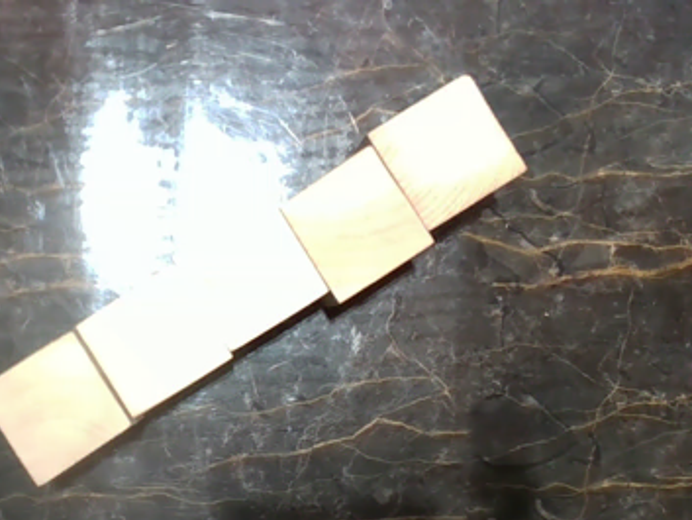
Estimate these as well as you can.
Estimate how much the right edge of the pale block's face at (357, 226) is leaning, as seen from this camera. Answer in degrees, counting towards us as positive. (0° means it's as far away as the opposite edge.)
-8
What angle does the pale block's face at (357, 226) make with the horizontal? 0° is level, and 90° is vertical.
1 degree
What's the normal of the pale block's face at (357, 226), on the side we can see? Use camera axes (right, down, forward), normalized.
[0.12, -0.10, -0.99]
